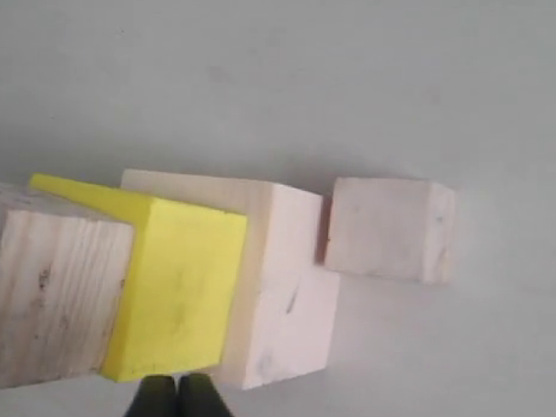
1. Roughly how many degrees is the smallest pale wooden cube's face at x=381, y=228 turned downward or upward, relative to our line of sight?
6 degrees up
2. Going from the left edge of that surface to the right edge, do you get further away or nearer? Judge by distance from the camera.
Nearer
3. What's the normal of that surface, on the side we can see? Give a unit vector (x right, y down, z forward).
x=-0.41, y=-0.13, z=-0.90
